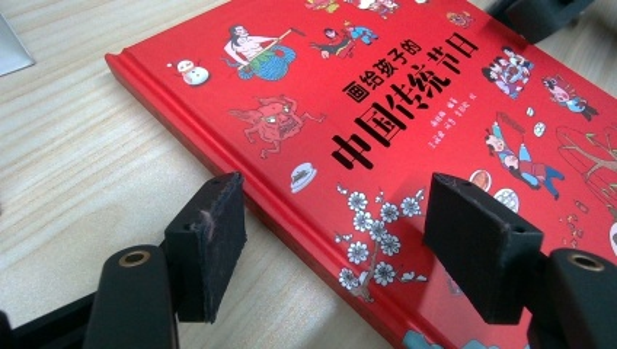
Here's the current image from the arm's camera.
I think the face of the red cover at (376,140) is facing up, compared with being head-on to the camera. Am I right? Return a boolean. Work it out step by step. Normal (right, down, forward): x=0.17, y=-0.44, z=-0.88
Result: true
